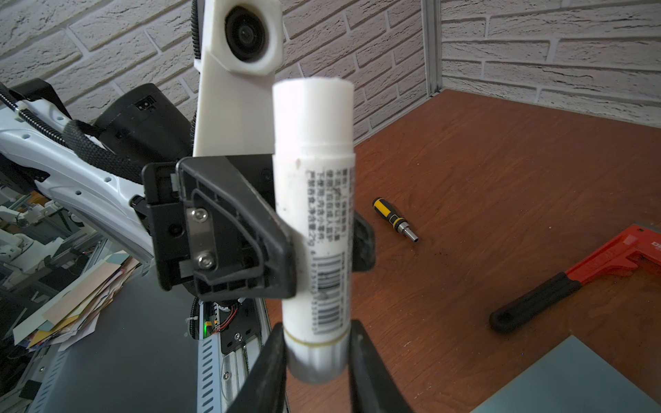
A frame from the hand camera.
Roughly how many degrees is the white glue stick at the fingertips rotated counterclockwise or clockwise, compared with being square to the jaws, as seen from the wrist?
Counterclockwise by 2°.

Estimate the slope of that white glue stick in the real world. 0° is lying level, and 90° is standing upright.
57°.

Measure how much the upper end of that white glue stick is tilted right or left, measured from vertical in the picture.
Left by 2°.

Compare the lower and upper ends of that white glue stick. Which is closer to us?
Upper.

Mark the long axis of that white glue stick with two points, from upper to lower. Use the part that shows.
<313, 77> and <322, 383>

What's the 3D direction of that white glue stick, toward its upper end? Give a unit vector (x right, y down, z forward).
x=-0.02, y=-0.97, z=-0.24

